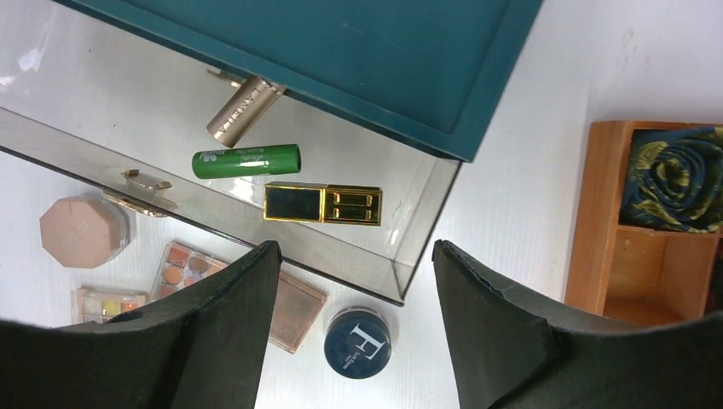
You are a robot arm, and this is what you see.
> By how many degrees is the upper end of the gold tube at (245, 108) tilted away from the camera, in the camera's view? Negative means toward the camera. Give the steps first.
Ends: upper (275, 77); lower (215, 139)
Axis, lower to upper (right, down, forward): x=0.72, y=-0.69, z=-0.09
Result: -7
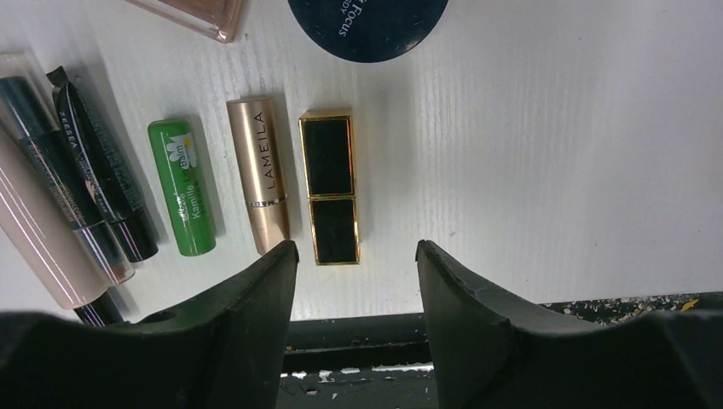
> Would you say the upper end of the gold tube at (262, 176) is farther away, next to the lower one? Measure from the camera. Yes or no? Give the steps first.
Ends: upper (247, 97); lower (276, 252)
Axis, lower to upper (right, down, forward): x=-0.08, y=-0.92, z=-0.39
Result: no
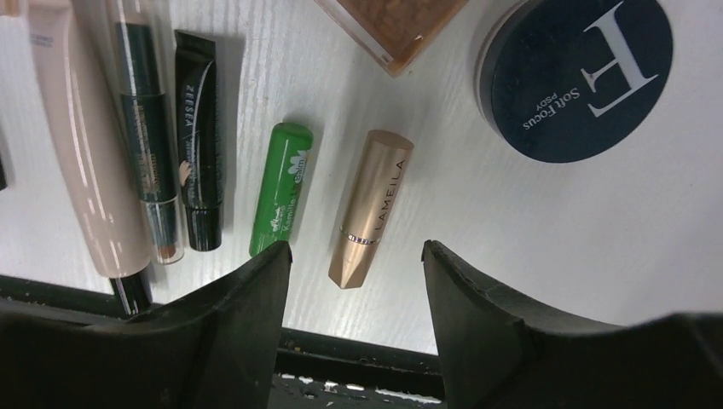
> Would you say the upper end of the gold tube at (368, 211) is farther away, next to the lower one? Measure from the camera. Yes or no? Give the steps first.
Ends: upper (392, 132); lower (345, 289)
Axis, lower to upper (right, down, forward): x=0.25, y=-0.86, z=-0.44
Result: no
